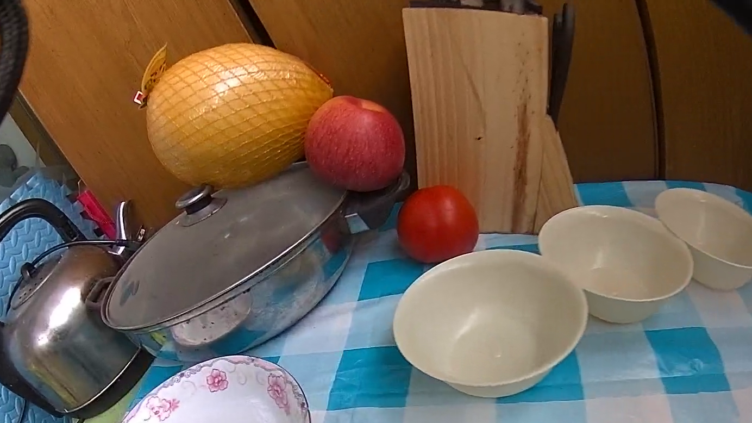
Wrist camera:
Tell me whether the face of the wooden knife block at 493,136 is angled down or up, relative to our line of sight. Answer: Down
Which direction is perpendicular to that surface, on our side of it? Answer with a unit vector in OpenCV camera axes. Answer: [-0.34, 0.49, -0.80]
